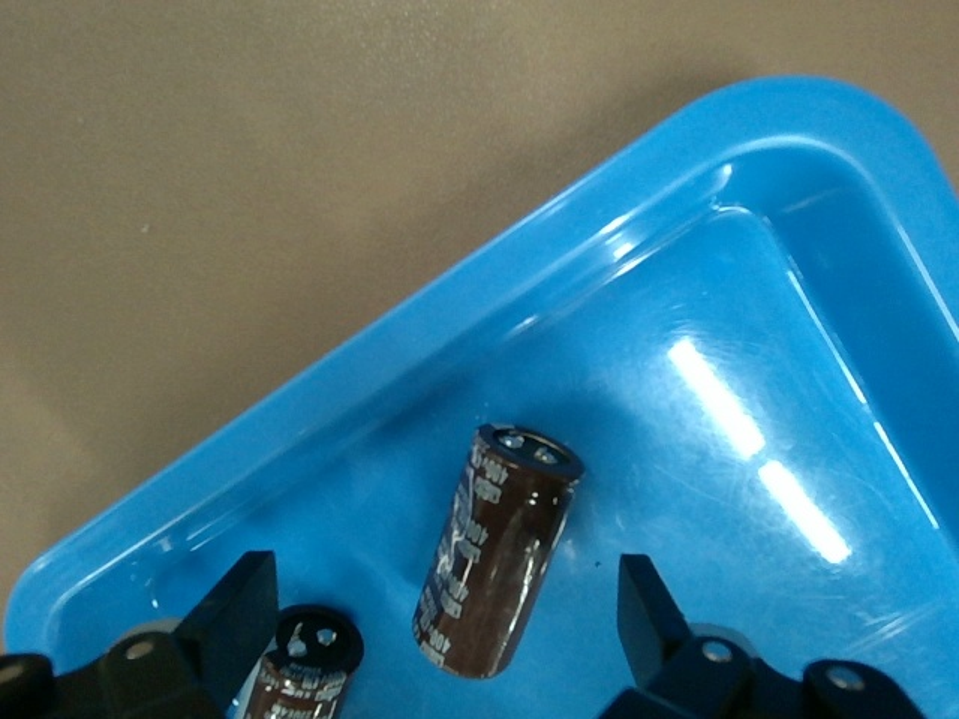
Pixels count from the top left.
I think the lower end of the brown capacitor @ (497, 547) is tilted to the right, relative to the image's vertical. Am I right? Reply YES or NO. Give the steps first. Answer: Ends: lower (449, 673); upper (539, 433)
Result: NO
